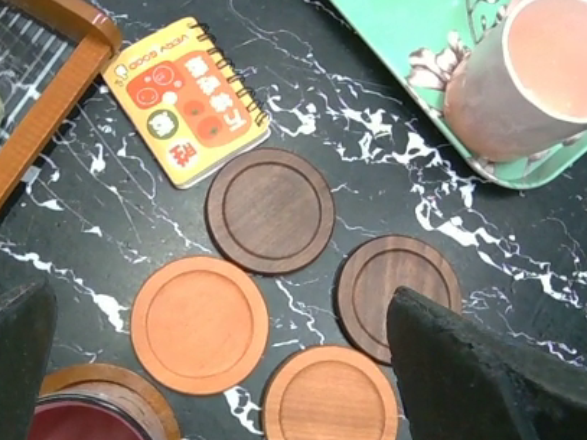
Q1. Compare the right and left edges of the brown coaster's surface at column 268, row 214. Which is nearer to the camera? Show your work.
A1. Normal (right, down, forward): (0.22, -0.24, -0.95)
Result: Left

